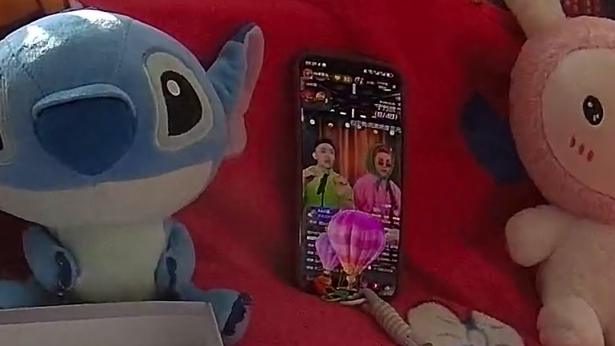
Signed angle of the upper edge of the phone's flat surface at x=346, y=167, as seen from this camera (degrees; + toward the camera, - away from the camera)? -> -1
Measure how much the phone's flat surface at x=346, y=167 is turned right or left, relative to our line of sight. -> 14° right
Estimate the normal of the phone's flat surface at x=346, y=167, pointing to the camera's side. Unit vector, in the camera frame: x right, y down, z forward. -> x=0.17, y=0.00, z=-0.98
